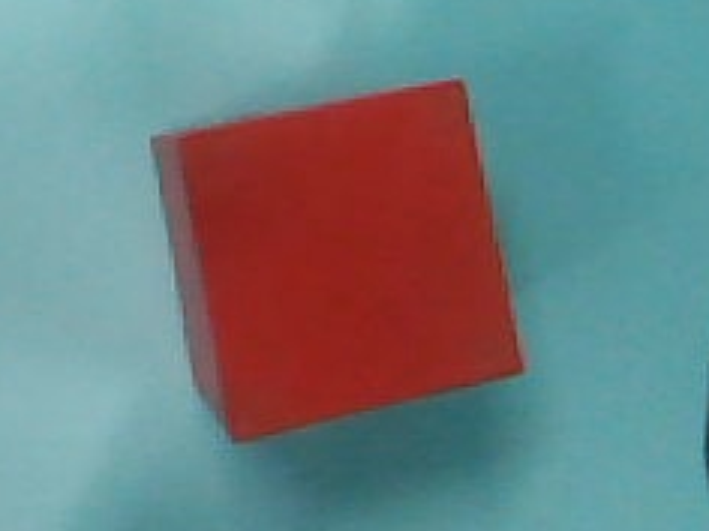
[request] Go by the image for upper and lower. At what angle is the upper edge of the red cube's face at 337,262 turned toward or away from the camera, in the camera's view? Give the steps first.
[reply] Normal (right, down, forward): x=0.24, y=0.03, z=-0.97
Result: 1° toward the camera.
